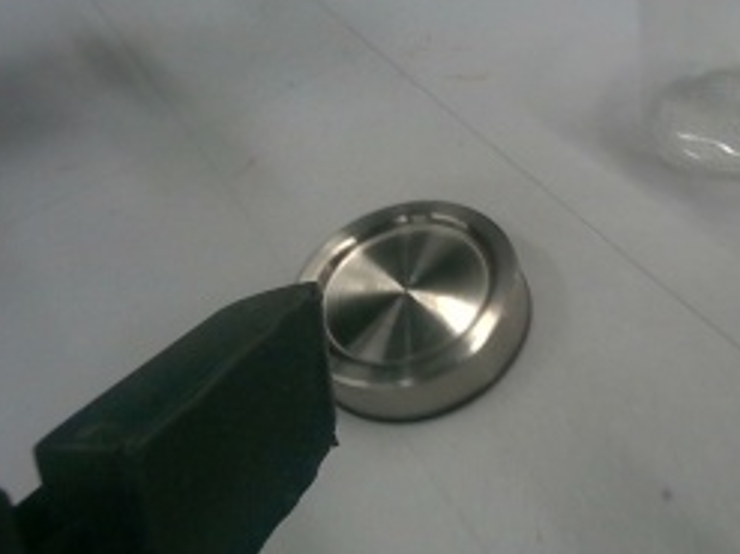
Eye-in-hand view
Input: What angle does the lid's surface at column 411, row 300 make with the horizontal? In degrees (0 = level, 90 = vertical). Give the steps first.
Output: Normal (right, down, forward): (-0.36, -0.60, -0.72)
Up: (-0.33, -0.61, -0.72)
Result: 1 degree.
